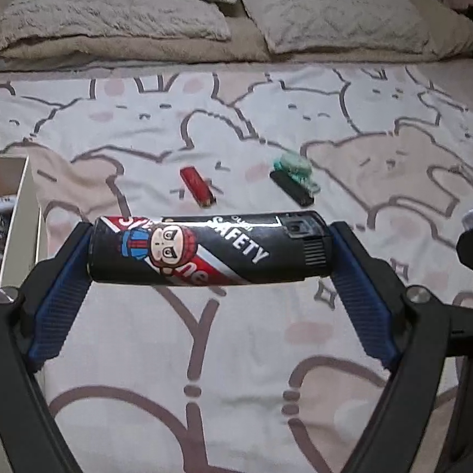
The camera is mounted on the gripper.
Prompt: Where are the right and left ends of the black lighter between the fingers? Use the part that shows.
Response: (333, 240) and (83, 253)

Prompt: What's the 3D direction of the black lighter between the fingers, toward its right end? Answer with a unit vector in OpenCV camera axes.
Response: (0.99, -0.06, 0.09)

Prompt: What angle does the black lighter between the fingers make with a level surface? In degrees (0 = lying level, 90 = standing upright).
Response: 3 degrees

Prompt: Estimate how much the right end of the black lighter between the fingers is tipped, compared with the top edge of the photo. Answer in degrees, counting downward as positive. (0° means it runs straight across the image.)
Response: -3

